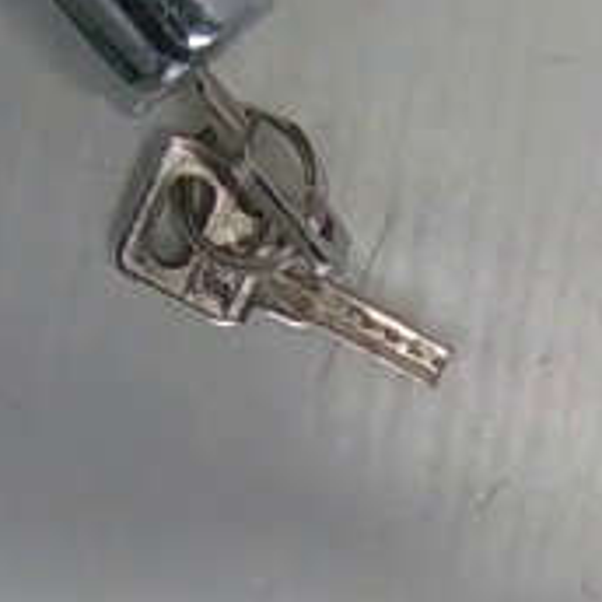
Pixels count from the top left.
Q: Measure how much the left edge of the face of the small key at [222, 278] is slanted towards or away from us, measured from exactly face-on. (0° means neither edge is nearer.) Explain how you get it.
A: Normal (right, down, forward): (0.12, 0.26, -0.96)
Result: 5 deg towards
